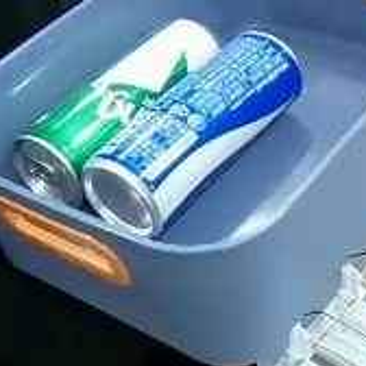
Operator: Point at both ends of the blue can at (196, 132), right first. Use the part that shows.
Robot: (290, 50) and (105, 218)
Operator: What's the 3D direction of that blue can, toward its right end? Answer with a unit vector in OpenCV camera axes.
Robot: (0.62, -0.62, 0.47)
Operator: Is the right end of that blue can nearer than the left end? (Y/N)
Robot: N
